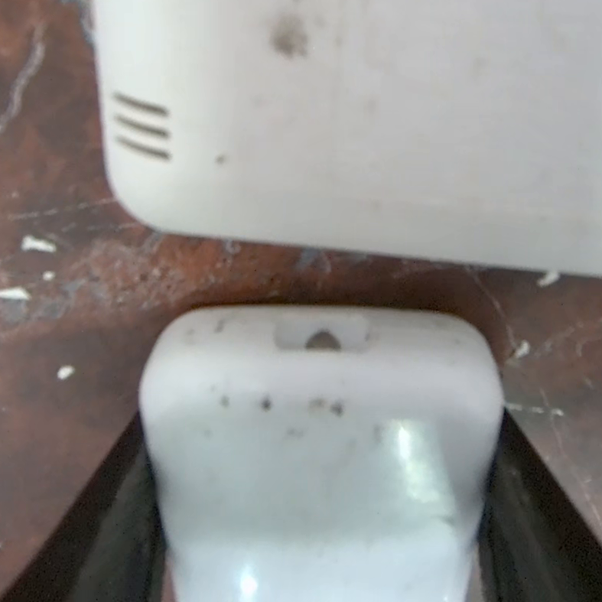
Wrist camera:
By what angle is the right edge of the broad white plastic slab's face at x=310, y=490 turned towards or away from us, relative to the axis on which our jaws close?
towards us by 1°
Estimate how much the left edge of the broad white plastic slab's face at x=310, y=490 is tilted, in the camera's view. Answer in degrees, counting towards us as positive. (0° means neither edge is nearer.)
-2
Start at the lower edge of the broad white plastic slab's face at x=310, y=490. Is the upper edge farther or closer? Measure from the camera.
closer
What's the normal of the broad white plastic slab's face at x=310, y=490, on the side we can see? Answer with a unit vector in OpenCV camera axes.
[-0.05, 0.53, -0.85]
